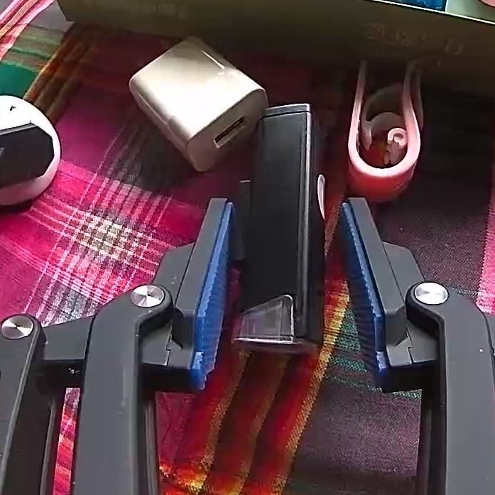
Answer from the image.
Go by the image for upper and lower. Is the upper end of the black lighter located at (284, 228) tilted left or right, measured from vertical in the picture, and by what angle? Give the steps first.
Ends: upper (288, 103); lower (280, 353)
Result: 2° right
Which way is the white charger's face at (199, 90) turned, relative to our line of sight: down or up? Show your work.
Normal (right, down, forward): (-0.19, -0.35, -0.92)
Result: up
